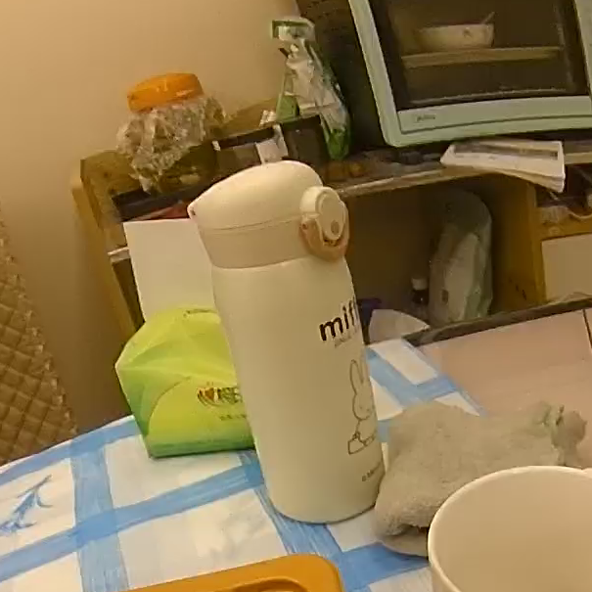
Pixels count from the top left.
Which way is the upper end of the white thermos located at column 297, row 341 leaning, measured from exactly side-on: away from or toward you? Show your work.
Ends: upper column 251, row 162; lower column 336, row 523
Axis, lower to upper (right, down, forward): x=-0.20, y=-0.93, z=-0.31
Result: Toward.
